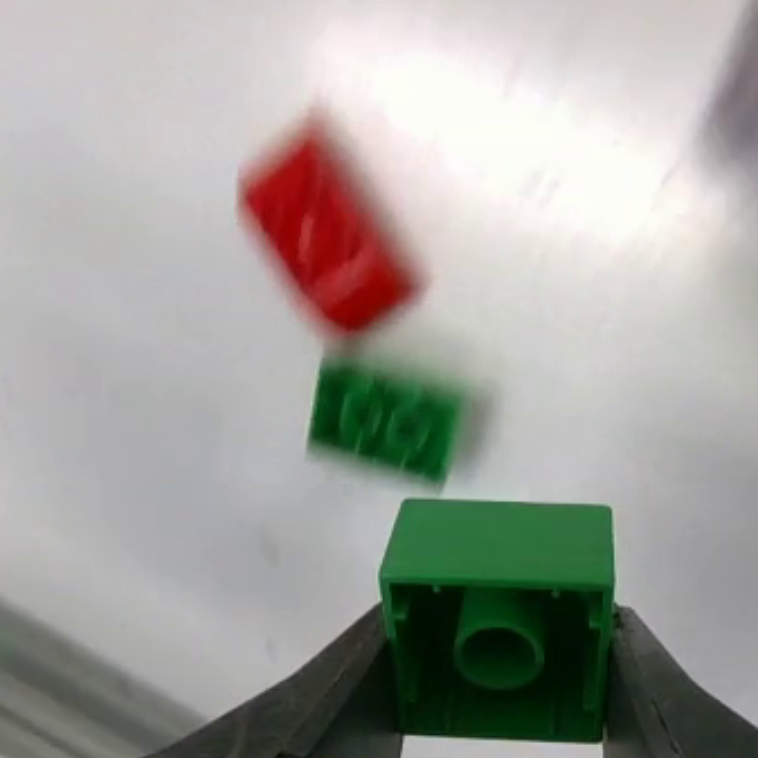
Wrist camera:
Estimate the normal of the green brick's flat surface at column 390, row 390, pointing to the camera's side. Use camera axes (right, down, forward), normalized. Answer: [-0.41, 0.12, -0.90]
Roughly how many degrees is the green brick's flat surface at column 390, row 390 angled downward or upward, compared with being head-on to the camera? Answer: 9 degrees down
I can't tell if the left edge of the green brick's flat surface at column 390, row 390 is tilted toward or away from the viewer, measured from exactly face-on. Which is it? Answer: away
